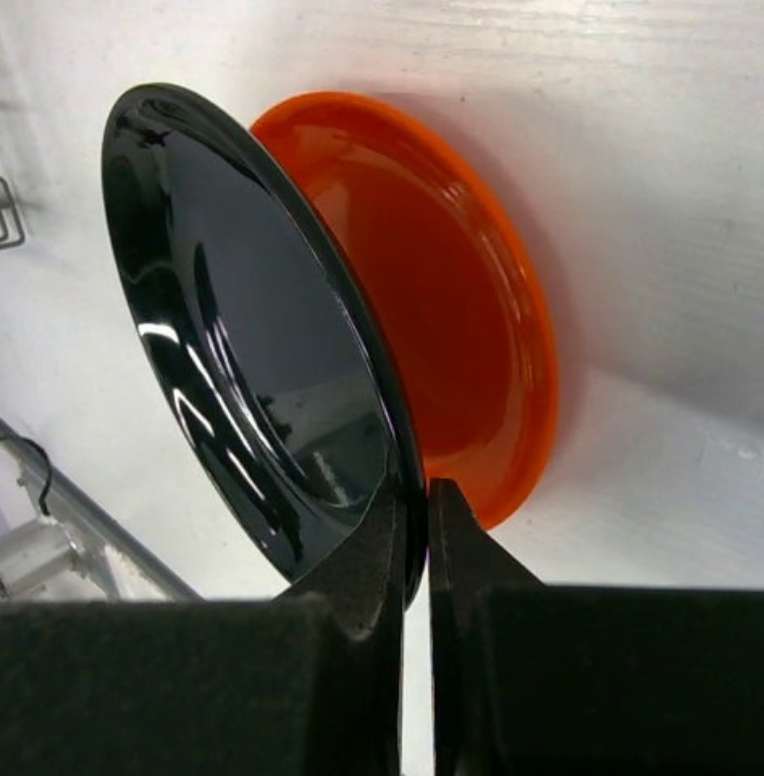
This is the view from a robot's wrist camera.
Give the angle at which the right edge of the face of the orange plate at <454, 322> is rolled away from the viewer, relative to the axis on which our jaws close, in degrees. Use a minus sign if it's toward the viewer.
-44
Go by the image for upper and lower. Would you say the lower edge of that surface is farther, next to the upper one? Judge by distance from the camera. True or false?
true
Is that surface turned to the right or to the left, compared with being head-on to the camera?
to the left
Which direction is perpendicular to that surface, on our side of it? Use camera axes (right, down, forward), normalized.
(-0.73, 0.37, -0.58)
